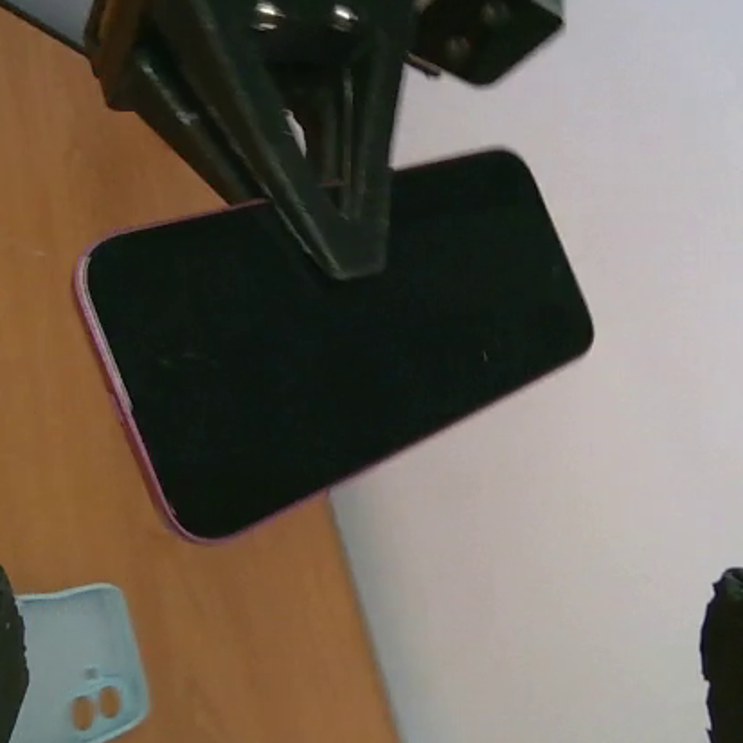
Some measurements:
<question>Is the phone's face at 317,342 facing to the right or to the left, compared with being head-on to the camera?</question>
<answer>right</answer>
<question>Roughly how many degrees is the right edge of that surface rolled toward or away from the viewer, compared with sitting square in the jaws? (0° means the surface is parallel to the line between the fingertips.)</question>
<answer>31° away</answer>
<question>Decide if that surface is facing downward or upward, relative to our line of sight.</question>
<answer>up</answer>
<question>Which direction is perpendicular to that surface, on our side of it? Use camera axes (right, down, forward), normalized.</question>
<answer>x=0.52, y=-0.18, z=-0.83</answer>
